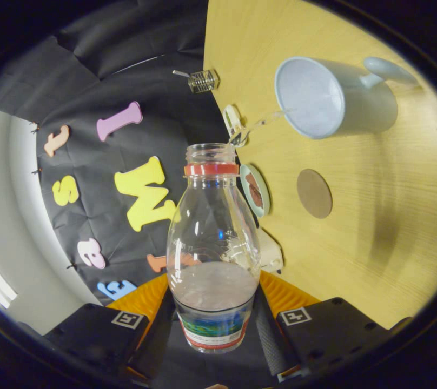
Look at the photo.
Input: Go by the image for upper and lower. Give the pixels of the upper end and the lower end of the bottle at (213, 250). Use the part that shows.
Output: (207, 143) and (219, 353)
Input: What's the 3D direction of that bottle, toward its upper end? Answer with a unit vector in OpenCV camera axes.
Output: x=-0.05, y=-1.00, z=0.08
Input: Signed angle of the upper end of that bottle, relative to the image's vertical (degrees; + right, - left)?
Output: -3
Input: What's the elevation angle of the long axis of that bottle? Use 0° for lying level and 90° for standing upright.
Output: 13 deg.
